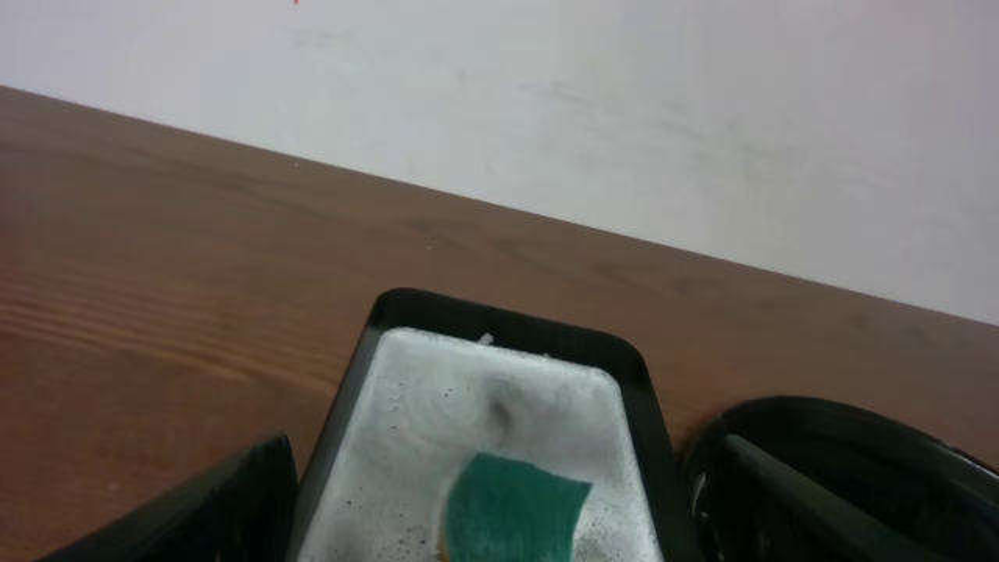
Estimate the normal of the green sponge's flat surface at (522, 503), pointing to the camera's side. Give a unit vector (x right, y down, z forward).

[0.32, -0.79, -0.52]

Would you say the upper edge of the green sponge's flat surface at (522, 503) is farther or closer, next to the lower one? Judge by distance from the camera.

farther

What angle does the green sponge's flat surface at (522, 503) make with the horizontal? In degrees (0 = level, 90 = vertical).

4°

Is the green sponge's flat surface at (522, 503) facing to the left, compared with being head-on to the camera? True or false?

false

